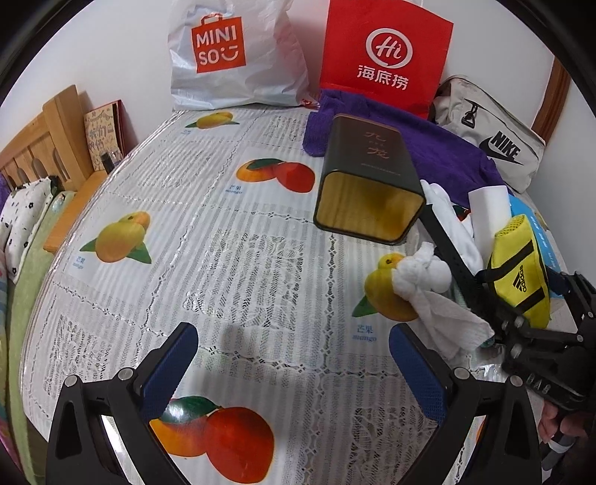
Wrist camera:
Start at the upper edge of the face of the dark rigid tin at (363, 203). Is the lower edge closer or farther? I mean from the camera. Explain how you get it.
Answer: Normal (right, down, forward): [-0.19, 0.78, -0.59]
Result: Farther.
